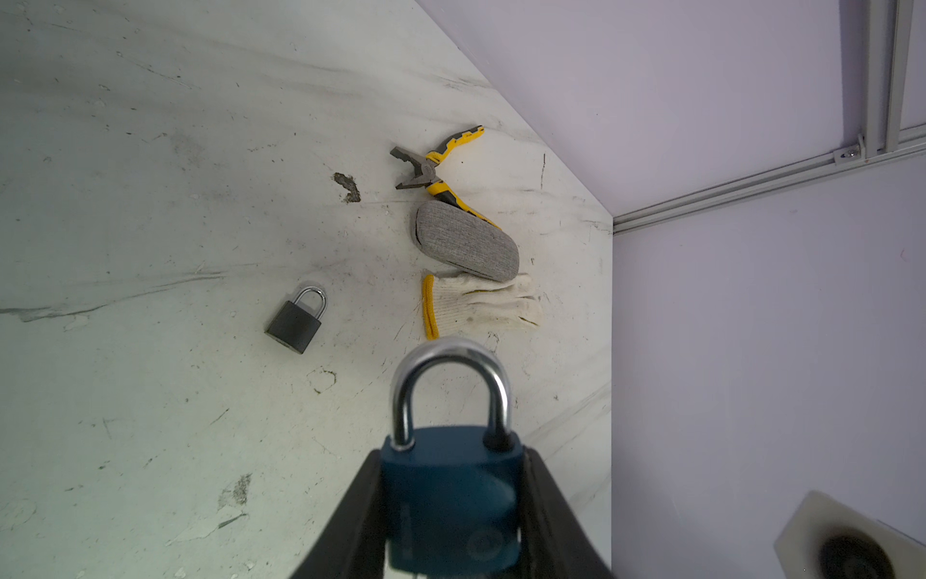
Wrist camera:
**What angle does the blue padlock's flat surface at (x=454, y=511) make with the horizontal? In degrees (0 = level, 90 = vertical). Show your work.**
Normal (right, down, forward): (0.05, 0.11, -0.99)
Up: (0.68, -0.13, -0.72)
Result: 43°

